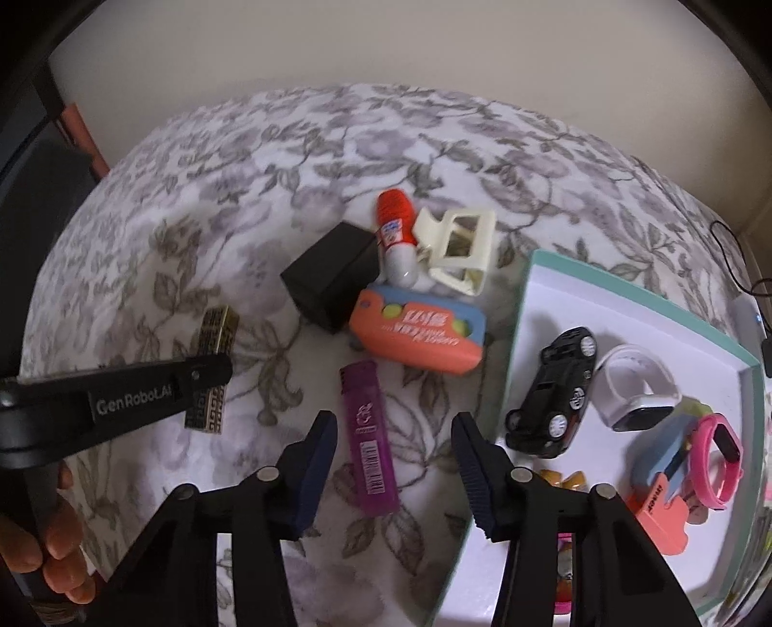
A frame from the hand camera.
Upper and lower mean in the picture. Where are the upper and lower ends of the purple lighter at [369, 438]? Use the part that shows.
[356, 360] and [383, 516]

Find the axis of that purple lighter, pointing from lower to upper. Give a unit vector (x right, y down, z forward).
x=-0.17, y=-0.87, z=0.47

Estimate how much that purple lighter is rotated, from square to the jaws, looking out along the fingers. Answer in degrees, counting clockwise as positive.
-13

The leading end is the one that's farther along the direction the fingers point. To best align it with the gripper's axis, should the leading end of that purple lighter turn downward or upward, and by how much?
Turn it 52° down

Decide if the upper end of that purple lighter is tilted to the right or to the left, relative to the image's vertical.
Left

